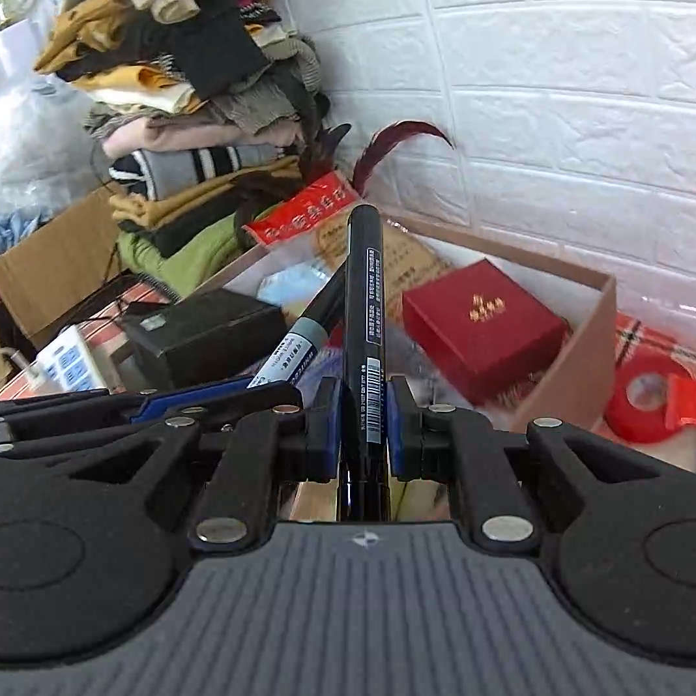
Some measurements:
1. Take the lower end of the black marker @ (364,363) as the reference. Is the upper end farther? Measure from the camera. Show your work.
Ends: upper (363,204); lower (366,521)
Axis, lower to upper (right, down, forward): x=0.01, y=-0.83, z=0.56
Result: yes
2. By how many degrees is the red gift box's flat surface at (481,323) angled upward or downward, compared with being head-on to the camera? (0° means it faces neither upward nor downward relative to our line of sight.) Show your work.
Normal (right, down, forward): x=-0.14, y=-0.65, z=-0.75
Result: up by 43°
